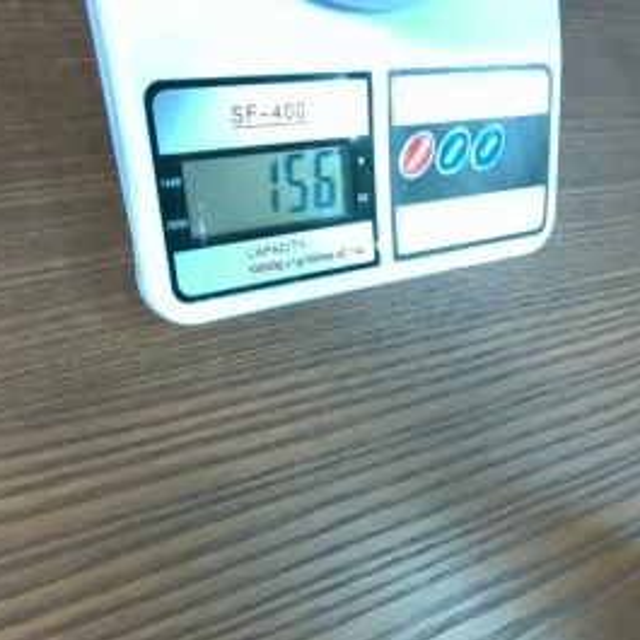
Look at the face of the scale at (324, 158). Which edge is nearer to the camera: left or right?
The left edge.
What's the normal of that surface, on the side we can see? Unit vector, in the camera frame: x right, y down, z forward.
(0.52, 0.19, -0.83)
